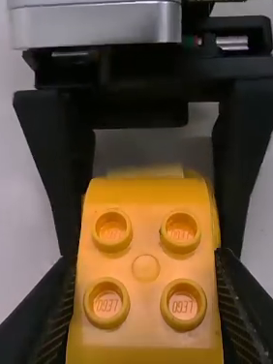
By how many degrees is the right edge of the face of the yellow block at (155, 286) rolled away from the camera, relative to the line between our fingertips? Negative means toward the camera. 0
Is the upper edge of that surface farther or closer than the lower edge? farther
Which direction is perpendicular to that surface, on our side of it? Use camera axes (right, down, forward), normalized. (-0.02, -0.52, -0.86)
